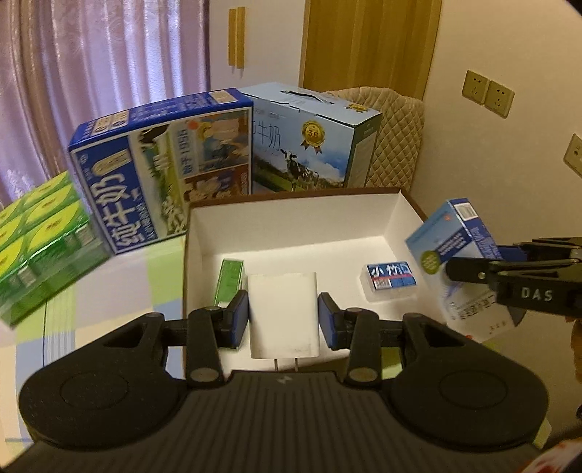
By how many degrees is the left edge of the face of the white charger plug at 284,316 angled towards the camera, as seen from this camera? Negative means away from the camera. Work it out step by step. Normal (right, down, forward): (-0.04, -0.31, -0.95)
Result: -4
